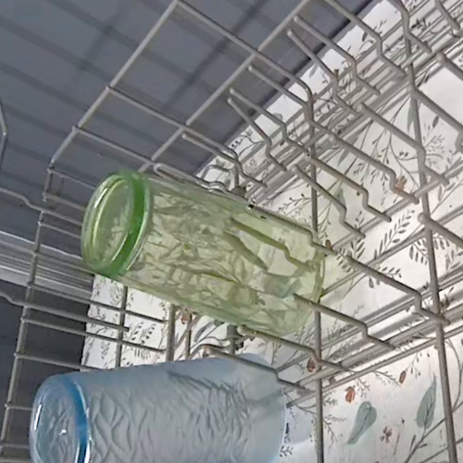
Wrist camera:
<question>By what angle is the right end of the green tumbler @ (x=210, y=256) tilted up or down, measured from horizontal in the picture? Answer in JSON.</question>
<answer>{"direction": "down", "degrees": 19}</answer>
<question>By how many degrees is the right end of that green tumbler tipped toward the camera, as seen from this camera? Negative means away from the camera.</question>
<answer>-27</answer>
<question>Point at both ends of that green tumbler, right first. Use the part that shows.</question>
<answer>(x=322, y=296) and (x=86, y=212)</answer>
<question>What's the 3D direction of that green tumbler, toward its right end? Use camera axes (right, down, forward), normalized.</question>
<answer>[0.83, 0.31, 0.46]</answer>
